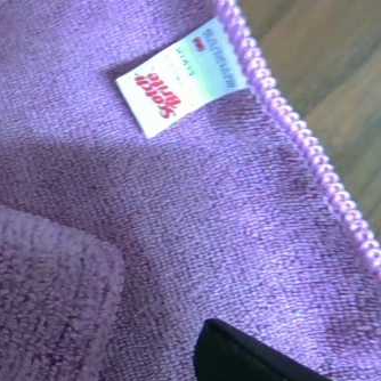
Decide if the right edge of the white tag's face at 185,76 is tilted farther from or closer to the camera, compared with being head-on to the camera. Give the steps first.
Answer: Normal (right, down, forward): [0.33, -0.06, -0.94]
Result: farther
